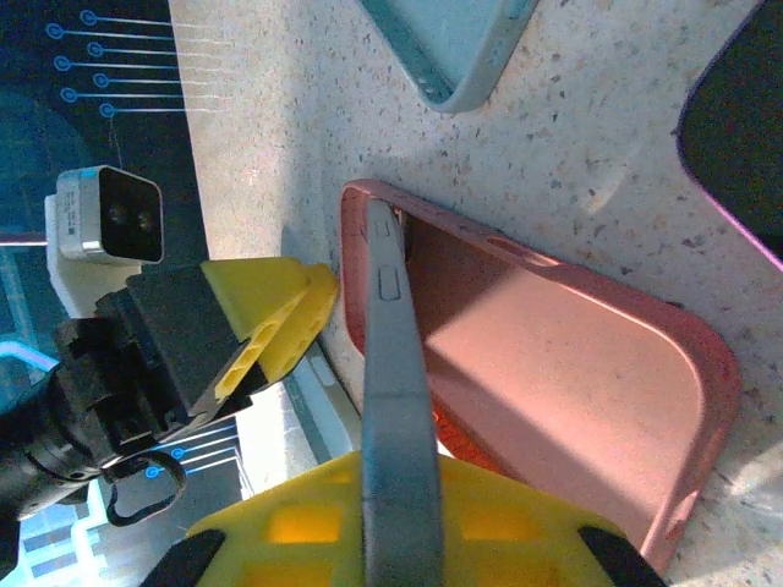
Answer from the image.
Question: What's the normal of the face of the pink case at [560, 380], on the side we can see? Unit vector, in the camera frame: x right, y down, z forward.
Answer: (-0.86, 0.19, -0.47)

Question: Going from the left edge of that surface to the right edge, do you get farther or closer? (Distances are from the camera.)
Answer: closer

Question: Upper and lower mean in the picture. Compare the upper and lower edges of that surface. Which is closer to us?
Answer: the upper edge

